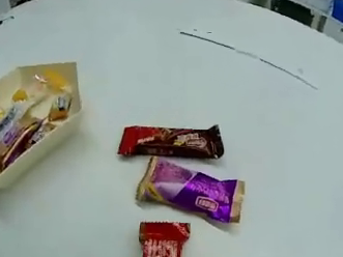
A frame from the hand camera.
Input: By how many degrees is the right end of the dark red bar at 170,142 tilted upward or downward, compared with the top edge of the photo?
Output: 4 deg down.
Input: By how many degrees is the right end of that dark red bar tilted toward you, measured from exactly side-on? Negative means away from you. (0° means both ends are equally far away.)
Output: 2
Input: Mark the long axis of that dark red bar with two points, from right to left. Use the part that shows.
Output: 223,146 and 117,139
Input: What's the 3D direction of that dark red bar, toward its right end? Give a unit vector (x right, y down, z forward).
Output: [1.00, 0.06, -0.03]
